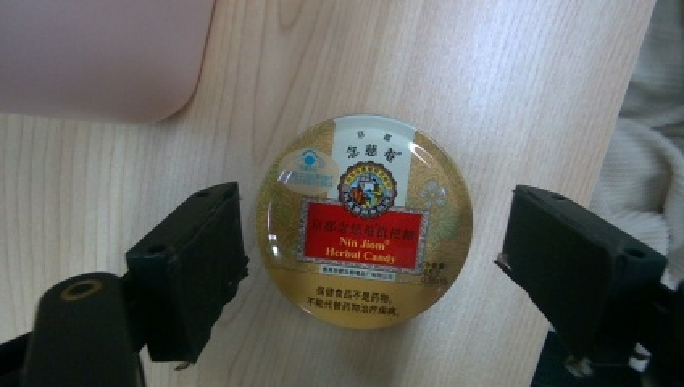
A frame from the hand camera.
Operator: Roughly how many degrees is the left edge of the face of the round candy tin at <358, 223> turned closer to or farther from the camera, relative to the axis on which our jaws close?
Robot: farther by 2°
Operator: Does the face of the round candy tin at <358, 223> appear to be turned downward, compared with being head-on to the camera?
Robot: yes
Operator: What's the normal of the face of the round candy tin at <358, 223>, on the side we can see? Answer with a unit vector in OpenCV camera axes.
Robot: (-0.03, 0.12, -0.99)
